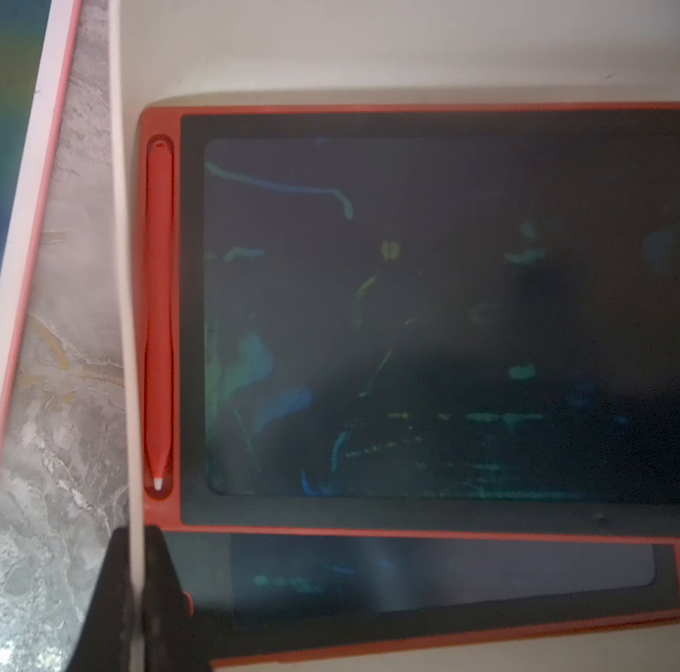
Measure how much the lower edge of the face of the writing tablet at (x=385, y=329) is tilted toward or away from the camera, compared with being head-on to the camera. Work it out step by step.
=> Normal (right, down, forward): (0.48, -0.02, -0.88)
Result: 2 degrees toward.
